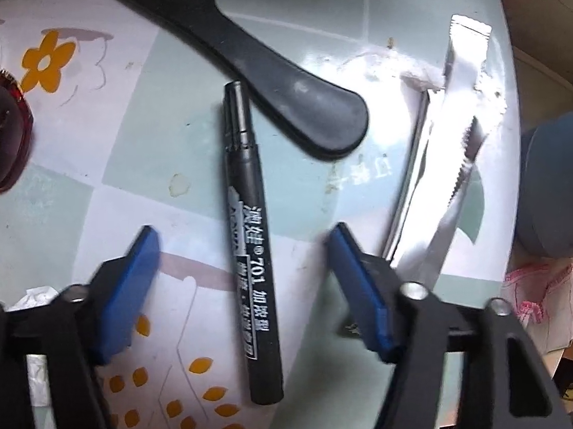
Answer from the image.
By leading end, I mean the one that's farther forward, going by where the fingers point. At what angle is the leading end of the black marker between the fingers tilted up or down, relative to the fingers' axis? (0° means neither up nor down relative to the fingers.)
63° up

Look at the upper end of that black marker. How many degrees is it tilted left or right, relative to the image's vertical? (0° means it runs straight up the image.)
6° left

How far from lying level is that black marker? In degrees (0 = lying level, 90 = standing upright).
1°

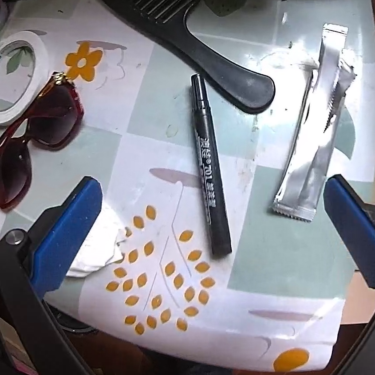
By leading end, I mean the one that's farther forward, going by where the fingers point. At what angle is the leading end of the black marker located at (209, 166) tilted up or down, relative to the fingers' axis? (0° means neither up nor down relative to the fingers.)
57° up

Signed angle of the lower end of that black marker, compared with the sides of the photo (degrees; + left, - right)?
-9

